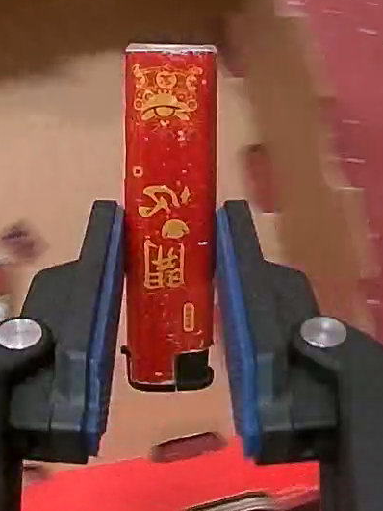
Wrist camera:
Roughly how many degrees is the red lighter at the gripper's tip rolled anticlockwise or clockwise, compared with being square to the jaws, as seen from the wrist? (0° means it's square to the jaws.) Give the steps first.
Ends: upper (x=166, y=43); lower (x=176, y=392)
Axis, lower to upper (right, down, forward): (-0.02, -0.95, -0.31)
Fingers: (-0.05, -0.54, 0.84)
Result: 2° anticlockwise

